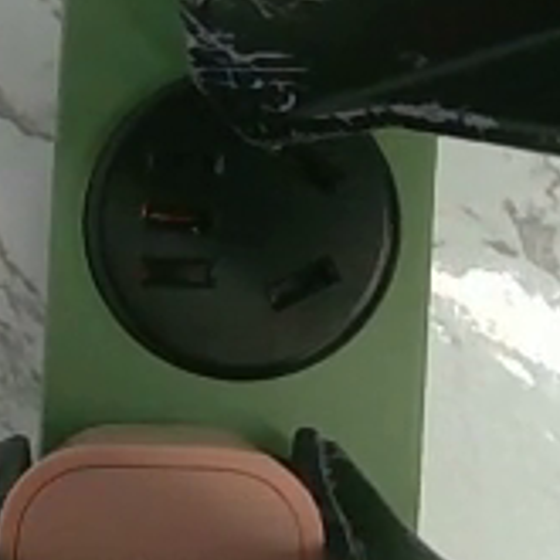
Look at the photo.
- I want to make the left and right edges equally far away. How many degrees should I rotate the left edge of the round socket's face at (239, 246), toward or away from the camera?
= turn it 5 degrees away from the camera
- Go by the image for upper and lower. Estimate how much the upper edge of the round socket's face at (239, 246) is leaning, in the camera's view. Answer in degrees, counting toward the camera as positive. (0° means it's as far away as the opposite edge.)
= -6
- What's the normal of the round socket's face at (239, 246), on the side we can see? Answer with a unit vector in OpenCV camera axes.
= [0.12, -0.08, -0.99]
